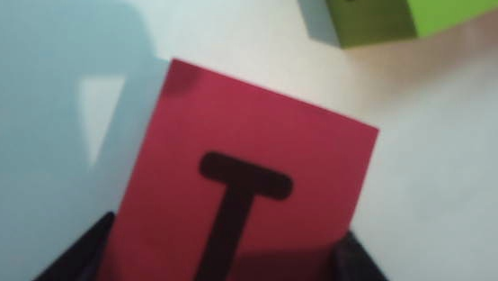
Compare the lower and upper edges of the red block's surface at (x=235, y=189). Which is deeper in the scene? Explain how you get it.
Normal (right, down, forward): [0.08, 0.14, -0.99]
Result: lower
